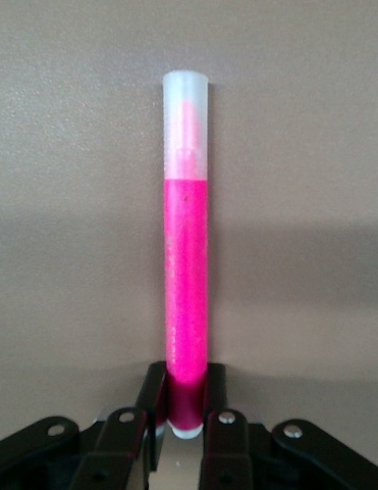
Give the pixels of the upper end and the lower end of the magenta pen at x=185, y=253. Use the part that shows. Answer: x=185, y=71 and x=187, y=438
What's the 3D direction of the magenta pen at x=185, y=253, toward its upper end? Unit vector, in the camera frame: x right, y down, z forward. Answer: (0.00, -1.00, -0.10)
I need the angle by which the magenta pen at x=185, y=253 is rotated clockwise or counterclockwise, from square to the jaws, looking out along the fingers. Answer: 1 deg clockwise
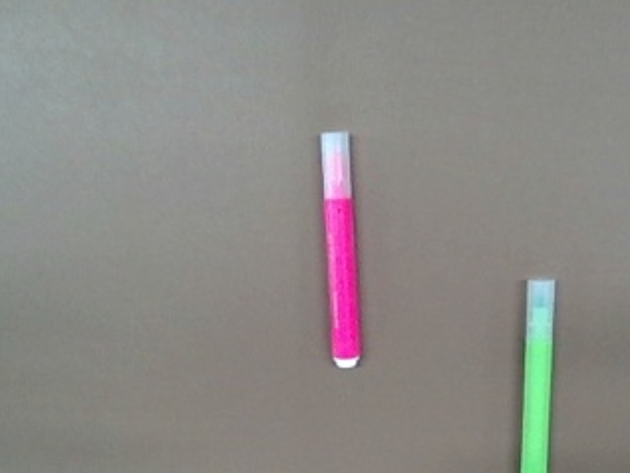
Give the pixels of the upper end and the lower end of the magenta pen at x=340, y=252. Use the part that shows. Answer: x=335, y=132 and x=346, y=366
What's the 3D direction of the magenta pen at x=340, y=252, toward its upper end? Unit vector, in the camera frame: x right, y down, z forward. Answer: (-0.05, -1.00, -0.06)
